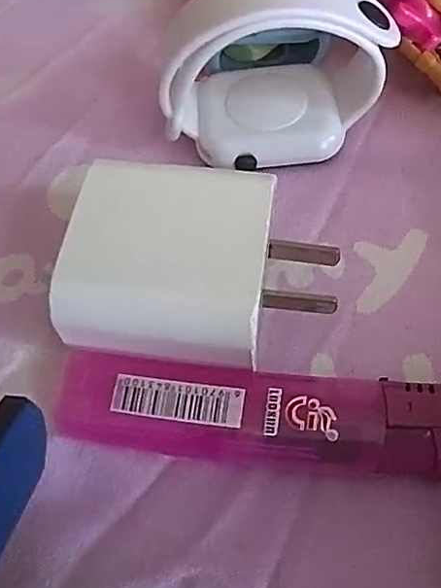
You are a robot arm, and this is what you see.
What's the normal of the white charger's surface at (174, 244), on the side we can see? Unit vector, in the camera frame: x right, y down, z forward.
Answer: [-0.04, -0.45, -0.89]
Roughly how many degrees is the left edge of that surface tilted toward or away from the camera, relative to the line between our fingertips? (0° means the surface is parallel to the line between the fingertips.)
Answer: 0°
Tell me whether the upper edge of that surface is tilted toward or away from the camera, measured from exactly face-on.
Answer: Away
